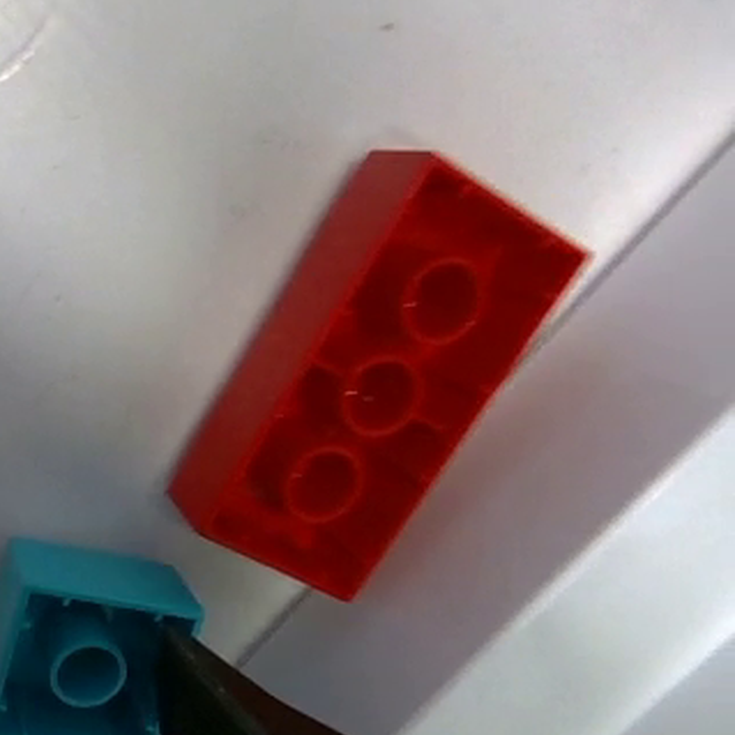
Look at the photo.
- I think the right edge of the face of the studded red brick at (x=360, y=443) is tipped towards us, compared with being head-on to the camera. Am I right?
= No.
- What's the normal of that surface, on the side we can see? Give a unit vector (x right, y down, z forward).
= [0.45, 0.22, -0.87]
